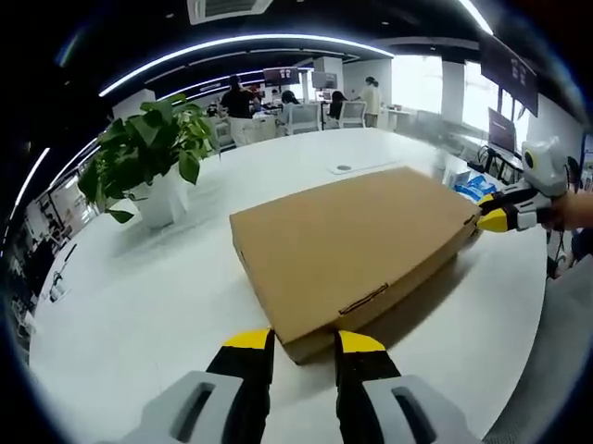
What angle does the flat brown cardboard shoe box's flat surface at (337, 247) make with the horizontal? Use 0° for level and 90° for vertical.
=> 1 degree
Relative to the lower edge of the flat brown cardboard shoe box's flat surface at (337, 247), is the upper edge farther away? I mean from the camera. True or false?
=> true
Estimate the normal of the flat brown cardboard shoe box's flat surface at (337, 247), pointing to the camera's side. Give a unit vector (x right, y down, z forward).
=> x=-0.09, y=-0.80, z=-0.60
